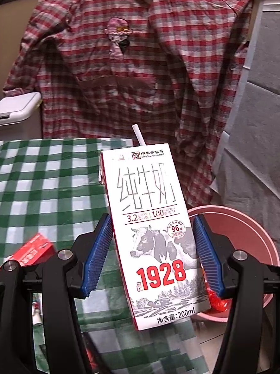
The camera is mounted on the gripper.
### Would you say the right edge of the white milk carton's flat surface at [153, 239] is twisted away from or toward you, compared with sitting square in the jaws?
Away

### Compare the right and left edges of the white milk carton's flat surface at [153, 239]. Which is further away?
The right edge

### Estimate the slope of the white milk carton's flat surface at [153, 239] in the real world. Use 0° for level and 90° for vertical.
25°

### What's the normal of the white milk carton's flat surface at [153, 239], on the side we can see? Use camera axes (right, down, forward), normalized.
x=0.11, y=-0.34, z=-0.93

